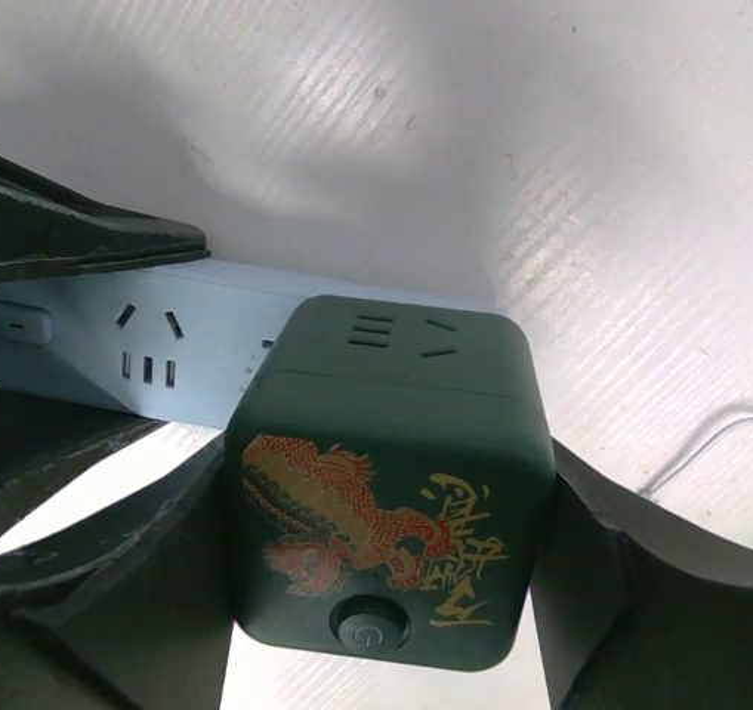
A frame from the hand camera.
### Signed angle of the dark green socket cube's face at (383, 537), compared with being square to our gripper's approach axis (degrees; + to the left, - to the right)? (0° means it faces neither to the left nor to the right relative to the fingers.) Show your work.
Normal (right, down, forward): x=-0.07, y=0.37, z=-0.93
Fingers: x=0.02, y=-0.77, z=0.64
Result: 3

